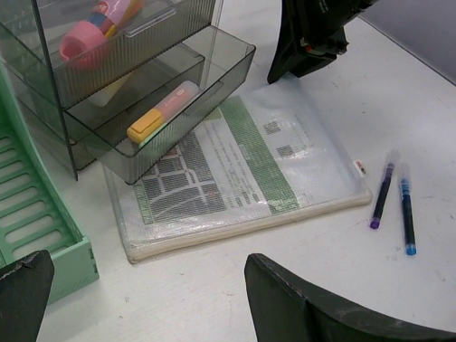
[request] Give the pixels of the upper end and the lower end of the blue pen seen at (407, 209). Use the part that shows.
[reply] (403, 163) and (411, 255)
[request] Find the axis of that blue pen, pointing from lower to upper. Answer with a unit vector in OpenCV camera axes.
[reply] x=0.19, y=-0.72, z=0.67
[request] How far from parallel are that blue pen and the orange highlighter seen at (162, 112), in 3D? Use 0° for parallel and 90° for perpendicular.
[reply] 22 degrees
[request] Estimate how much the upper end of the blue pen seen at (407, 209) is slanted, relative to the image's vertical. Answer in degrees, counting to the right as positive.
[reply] -5
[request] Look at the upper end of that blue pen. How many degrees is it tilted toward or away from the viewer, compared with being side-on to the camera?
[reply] 39 degrees away
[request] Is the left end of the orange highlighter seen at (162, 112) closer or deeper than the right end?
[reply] closer
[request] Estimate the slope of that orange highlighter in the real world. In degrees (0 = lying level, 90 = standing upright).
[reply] 1 degree
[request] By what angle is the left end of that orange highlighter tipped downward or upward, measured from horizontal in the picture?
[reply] 39 degrees down
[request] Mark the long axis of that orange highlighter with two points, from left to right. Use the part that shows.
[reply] (130, 139) and (196, 84)
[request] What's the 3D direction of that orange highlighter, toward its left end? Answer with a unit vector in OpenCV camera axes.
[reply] x=-0.53, y=0.58, z=-0.62
